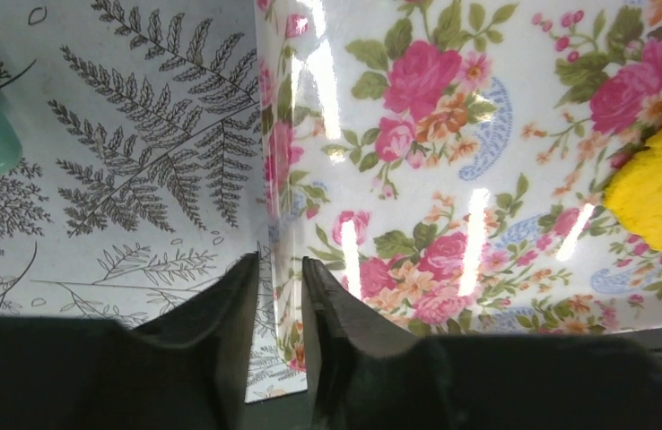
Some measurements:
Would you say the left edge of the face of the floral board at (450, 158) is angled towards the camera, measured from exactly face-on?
yes

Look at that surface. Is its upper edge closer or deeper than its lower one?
closer

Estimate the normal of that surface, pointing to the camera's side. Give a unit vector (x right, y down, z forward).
[0.22, 0.58, -0.79]

